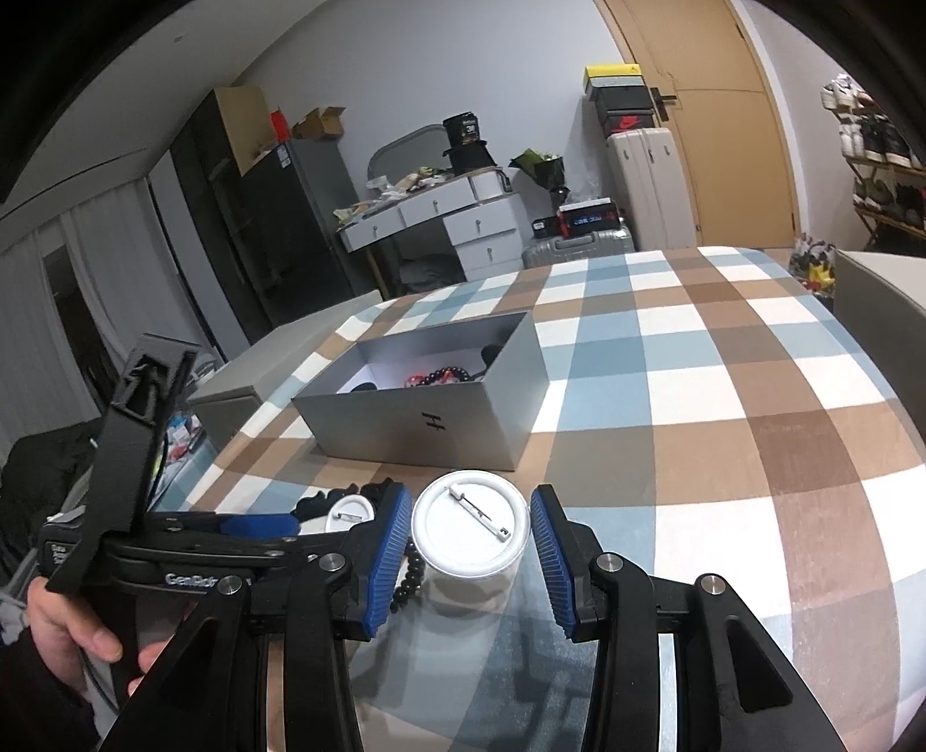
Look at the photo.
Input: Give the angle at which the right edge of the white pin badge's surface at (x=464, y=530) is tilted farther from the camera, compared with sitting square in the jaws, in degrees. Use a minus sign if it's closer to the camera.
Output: -1
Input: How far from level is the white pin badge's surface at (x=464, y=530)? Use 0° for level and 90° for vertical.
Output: 25°.
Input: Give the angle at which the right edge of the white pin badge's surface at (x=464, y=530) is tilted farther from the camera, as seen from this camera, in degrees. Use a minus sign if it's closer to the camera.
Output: -2
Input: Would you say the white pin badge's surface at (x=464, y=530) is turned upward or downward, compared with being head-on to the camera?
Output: Up.
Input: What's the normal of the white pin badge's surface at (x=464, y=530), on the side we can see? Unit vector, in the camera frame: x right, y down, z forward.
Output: [-0.03, -0.69, -0.72]
